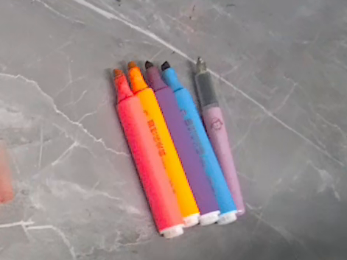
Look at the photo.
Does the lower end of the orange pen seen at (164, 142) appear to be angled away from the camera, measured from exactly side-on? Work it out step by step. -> Ends: lower (195, 224); upper (132, 61)
Axis, upper to lower (right, down, forward): x=0.36, y=0.88, z=-0.30
Result: no
